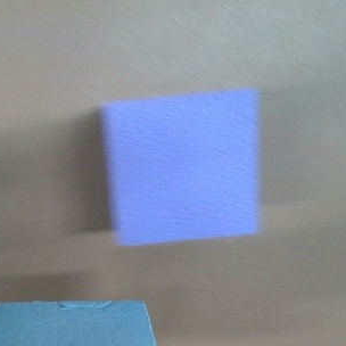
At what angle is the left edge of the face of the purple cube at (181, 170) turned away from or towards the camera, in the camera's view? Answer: 9° towards the camera.
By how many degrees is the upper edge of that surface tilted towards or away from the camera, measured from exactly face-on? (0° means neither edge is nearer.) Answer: 8° towards the camera.
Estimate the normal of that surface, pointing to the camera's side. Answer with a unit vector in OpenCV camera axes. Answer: (0.14, 0.14, -0.98)
